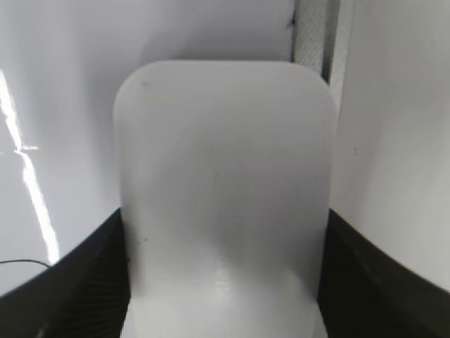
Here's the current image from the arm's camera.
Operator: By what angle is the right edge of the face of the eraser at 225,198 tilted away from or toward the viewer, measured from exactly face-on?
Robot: 0 deg.
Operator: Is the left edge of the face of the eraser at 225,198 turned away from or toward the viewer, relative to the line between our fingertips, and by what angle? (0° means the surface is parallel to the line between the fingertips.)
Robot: Away by 1 deg.
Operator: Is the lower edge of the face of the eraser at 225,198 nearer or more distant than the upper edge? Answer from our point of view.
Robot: More distant.
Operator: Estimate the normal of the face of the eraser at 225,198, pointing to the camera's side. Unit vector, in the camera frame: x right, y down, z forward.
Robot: (0.00, 0.26, -0.96)
